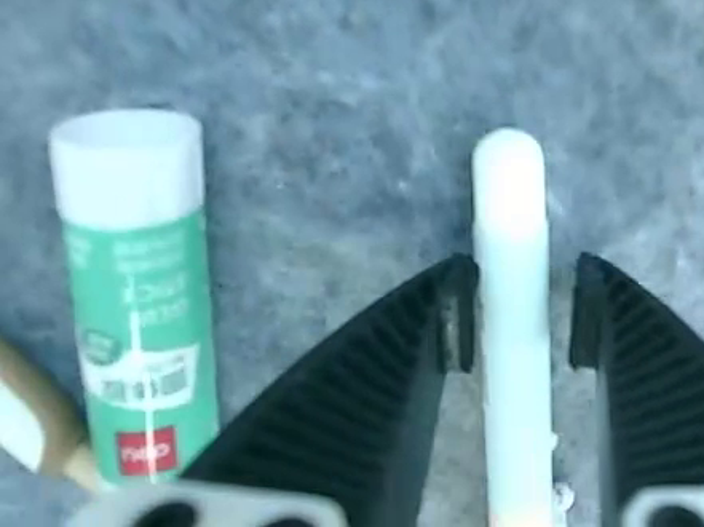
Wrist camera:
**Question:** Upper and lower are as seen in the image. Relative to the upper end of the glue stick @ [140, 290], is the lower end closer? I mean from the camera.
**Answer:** no

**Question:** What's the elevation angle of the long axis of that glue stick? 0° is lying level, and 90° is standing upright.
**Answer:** 1 deg

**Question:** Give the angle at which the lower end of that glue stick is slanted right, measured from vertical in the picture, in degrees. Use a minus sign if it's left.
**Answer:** 6

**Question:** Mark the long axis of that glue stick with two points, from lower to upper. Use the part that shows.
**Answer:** [160, 480] and [121, 109]

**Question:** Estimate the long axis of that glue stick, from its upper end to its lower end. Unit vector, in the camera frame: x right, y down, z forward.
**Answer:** (0.02, 0.88, 0.47)

